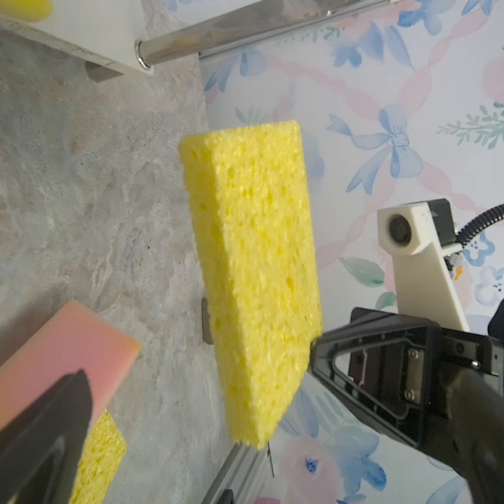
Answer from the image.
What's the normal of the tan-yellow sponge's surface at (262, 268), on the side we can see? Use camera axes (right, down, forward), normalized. x=0.83, y=0.06, z=-0.56
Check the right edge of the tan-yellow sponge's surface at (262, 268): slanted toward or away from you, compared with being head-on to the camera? Away.
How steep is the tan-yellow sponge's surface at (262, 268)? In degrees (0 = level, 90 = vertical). 20°.
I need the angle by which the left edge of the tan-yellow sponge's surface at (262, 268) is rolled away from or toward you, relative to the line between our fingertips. 58° toward.
